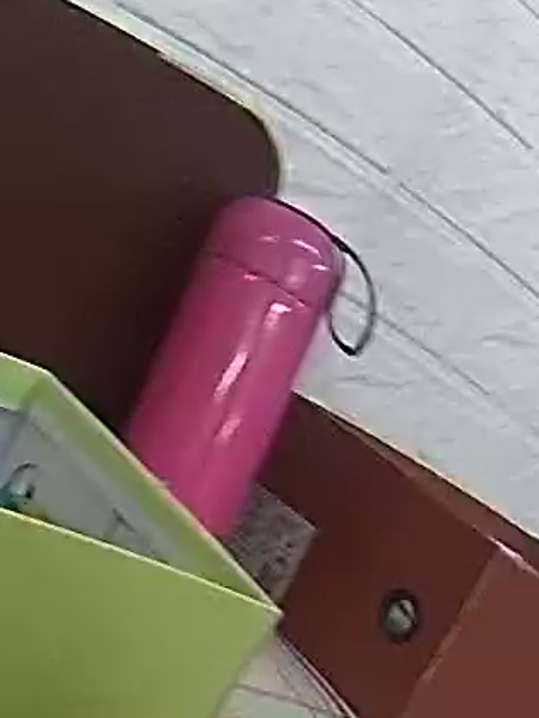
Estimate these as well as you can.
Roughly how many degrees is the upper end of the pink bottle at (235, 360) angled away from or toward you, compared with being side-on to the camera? away by 7 deg
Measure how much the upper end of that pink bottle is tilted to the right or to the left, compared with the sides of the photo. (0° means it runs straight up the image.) right by 20 deg
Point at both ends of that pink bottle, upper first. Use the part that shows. (288, 205) and (176, 516)
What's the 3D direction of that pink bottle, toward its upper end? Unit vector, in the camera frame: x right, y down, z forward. x=0.38, y=-0.91, z=0.14
